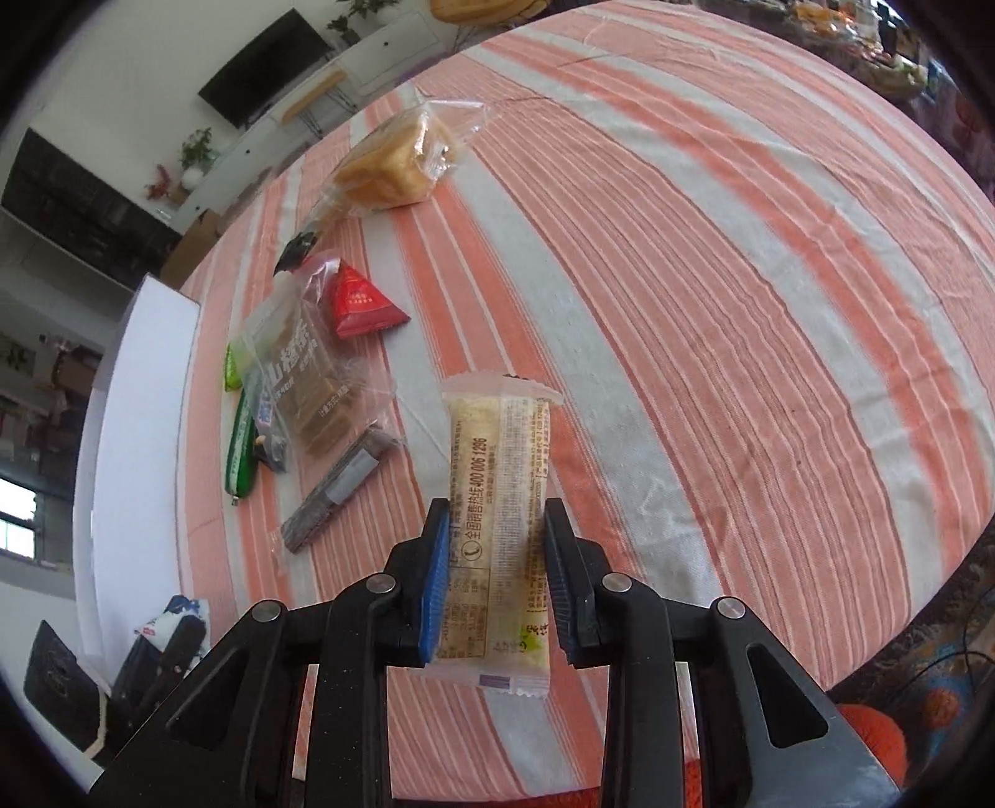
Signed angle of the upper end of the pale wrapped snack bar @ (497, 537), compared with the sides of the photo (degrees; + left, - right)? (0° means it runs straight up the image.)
-1
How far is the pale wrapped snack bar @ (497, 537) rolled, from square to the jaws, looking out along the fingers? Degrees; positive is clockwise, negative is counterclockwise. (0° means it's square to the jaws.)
1
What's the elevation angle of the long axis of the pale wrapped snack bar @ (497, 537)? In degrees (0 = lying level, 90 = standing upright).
1°
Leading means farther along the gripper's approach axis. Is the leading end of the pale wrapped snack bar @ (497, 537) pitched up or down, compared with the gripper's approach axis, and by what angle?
up by 56°
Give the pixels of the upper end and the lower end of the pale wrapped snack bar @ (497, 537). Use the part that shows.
(499, 375) and (493, 696)
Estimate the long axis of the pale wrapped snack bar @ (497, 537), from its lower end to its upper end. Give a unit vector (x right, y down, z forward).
x=0.02, y=-0.94, z=0.35
